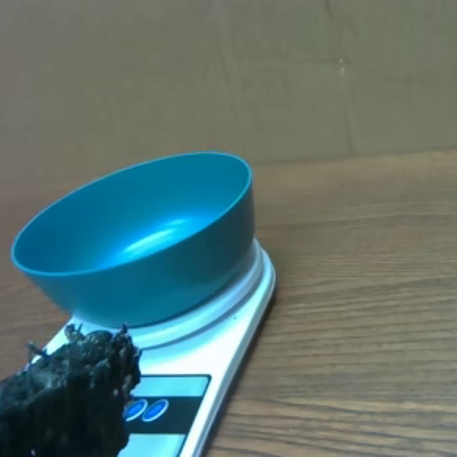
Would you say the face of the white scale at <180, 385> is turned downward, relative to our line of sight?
nope
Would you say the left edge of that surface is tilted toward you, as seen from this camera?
nope
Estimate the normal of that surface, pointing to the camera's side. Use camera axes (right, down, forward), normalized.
(-0.31, -0.78, -0.55)
